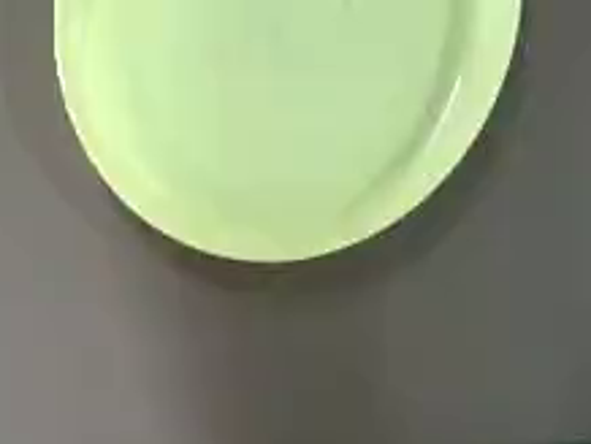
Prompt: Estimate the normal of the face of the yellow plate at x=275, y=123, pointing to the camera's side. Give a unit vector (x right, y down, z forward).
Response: (0.21, -0.13, -0.97)

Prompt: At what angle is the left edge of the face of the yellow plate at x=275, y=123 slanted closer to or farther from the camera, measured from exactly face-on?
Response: 11° closer.

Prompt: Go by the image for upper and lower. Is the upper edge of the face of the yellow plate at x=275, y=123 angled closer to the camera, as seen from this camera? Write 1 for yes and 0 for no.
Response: 0

